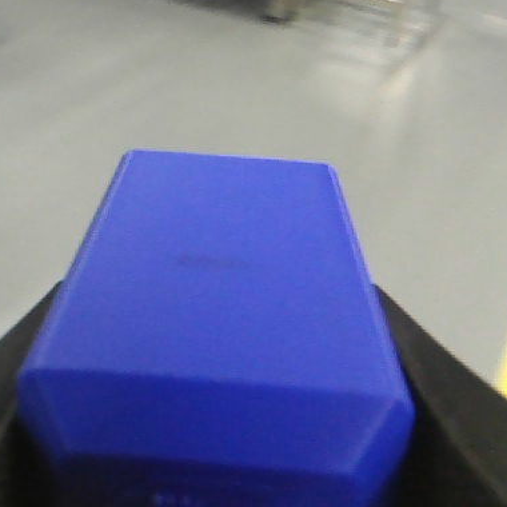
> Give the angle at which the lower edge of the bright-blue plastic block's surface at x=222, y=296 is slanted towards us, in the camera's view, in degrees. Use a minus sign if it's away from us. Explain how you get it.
Normal (right, down, forward): [0.08, -0.82, -0.57]
Result: 51
